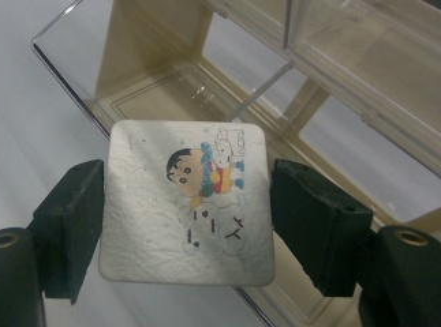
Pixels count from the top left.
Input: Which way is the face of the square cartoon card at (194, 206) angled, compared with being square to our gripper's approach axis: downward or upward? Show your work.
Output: Normal (right, down, forward): [0.17, -0.32, -0.93]
Fingers: [-0.19, -0.31, 0.93]
Result: Up.
